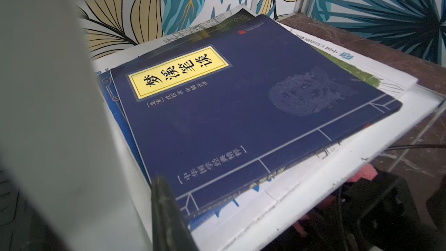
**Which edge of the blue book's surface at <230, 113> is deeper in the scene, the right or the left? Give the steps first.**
Normal (right, down, forward): (0.16, -0.57, -0.80)
Result: right

